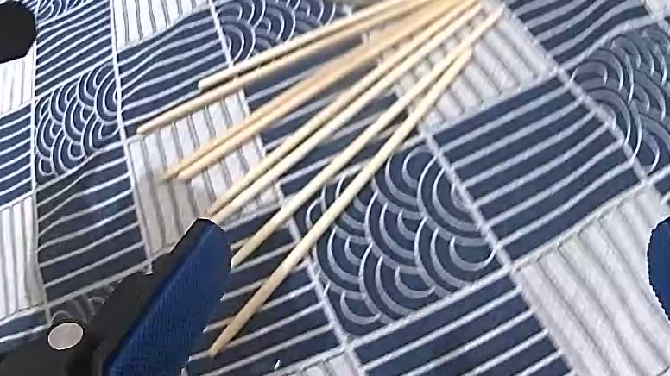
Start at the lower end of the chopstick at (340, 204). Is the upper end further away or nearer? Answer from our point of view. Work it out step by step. Ends: upper (472, 49); lower (209, 356)
Axis, lower to upper (right, down, forward): x=0.65, y=-0.75, z=0.16
Result: further away
